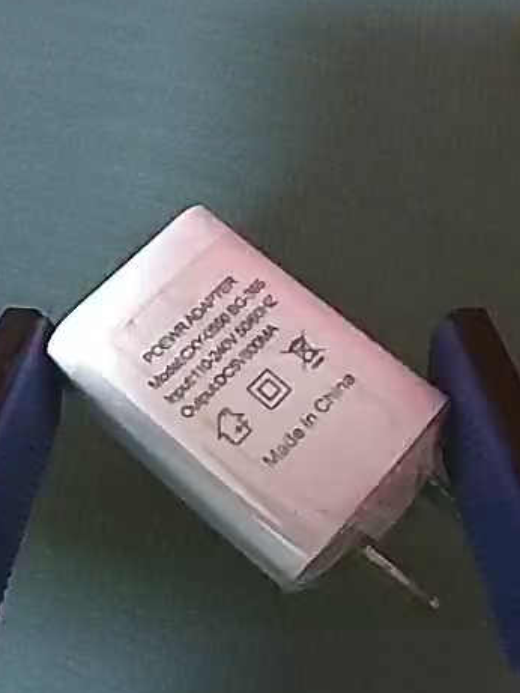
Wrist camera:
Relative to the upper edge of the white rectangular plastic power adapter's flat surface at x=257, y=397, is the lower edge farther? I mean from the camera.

No.

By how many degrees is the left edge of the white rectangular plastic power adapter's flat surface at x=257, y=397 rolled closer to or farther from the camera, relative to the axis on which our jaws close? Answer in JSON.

{"direction": "closer", "degrees": 1}

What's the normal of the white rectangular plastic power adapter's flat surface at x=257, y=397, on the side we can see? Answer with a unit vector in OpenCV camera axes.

x=0.04, y=-0.28, z=-0.96

